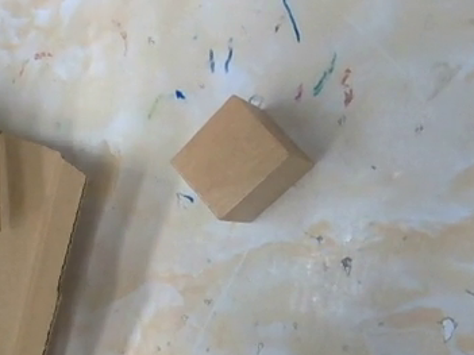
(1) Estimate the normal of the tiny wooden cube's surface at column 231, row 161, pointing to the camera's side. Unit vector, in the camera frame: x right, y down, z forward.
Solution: x=-0.33, y=-0.09, z=-0.94
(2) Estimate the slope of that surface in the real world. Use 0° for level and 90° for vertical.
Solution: 0 deg
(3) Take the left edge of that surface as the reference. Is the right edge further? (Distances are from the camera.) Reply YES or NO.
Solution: NO
